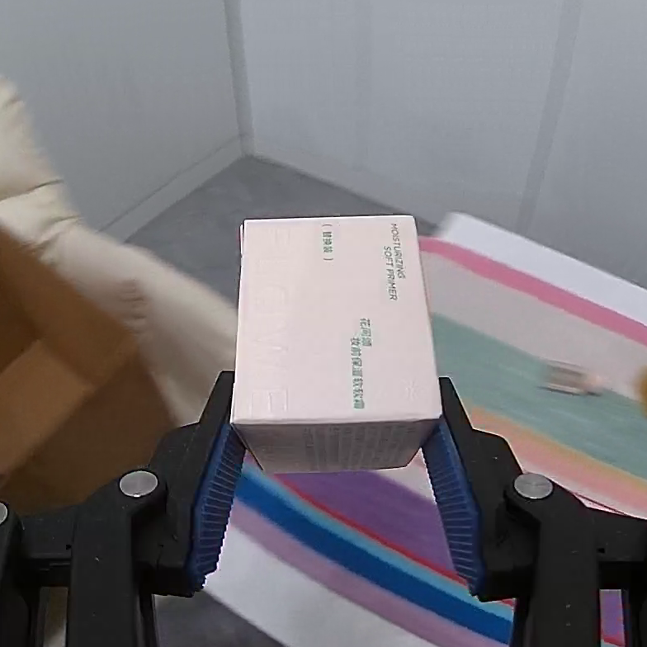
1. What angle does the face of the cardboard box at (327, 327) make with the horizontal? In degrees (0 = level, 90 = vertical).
13°
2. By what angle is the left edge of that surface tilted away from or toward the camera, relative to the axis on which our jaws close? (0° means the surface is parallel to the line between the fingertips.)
away by 1°
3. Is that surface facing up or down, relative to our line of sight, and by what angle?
up by 25°
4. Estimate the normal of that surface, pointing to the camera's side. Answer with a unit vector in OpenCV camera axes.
[-0.02, -0.43, -0.90]
